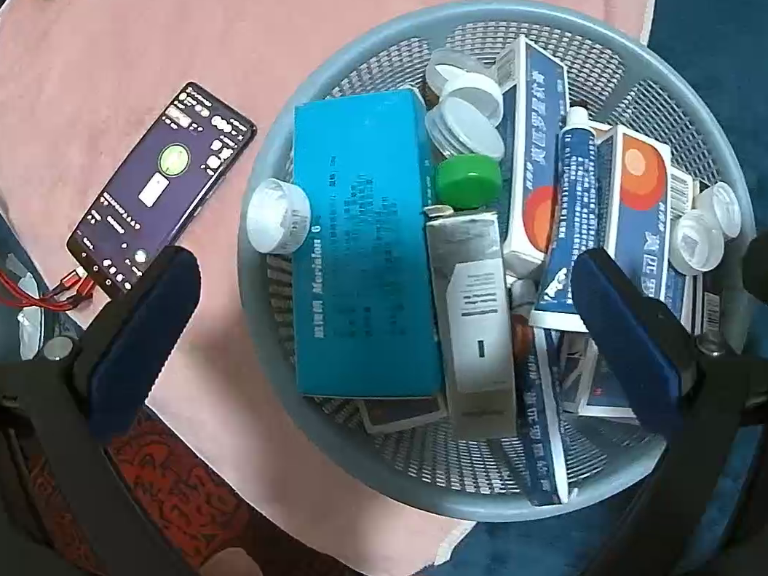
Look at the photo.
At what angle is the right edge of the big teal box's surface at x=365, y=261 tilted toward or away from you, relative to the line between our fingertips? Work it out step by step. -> Normal (right, down, forward): x=-0.25, y=-0.08, z=-0.97
Line between the fingertips: x=1.00, y=0.00, z=0.00
Result: 14 degrees toward
